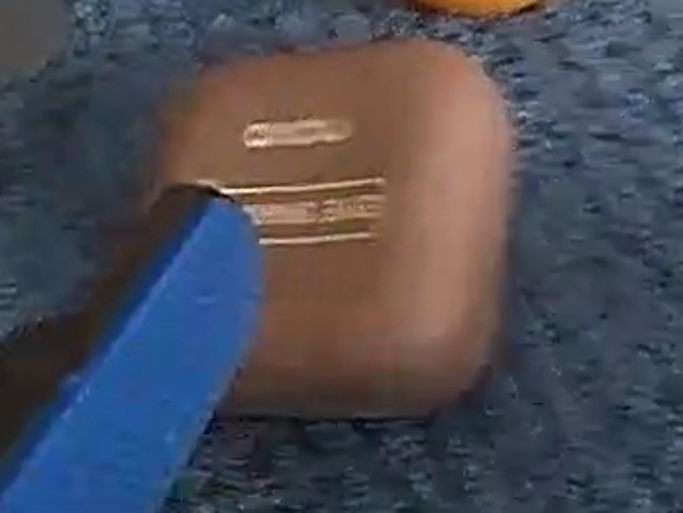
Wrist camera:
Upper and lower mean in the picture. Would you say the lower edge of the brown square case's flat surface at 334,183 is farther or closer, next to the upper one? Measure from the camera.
closer

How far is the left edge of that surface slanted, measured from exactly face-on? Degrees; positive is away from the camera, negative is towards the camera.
27

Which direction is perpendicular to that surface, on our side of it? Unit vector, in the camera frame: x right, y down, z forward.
[-0.41, -0.43, -0.81]

